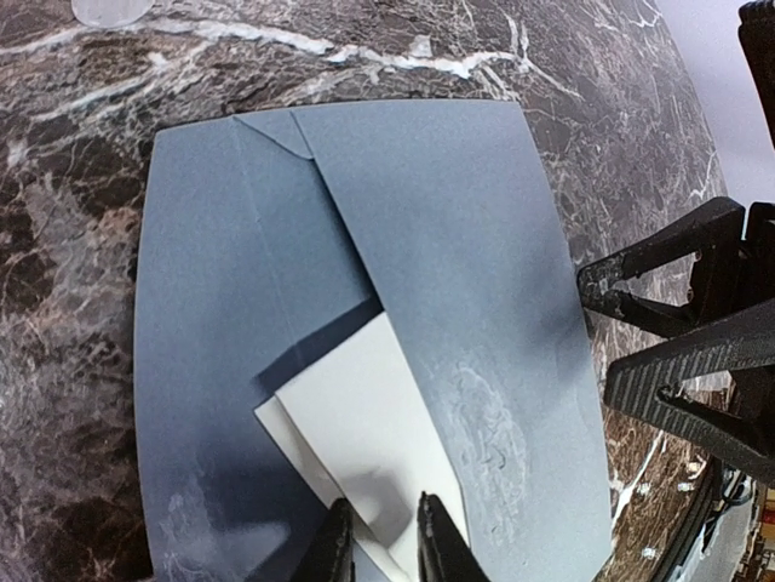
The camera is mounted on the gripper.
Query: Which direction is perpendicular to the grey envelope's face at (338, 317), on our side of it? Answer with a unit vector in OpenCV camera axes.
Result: x=0.54, y=-0.09, z=-0.84
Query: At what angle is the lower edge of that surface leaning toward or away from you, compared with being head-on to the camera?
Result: Toward me by 2 degrees.
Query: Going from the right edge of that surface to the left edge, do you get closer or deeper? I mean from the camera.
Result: Closer.
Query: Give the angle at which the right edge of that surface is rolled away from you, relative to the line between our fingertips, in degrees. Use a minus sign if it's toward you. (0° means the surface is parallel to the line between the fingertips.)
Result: 32
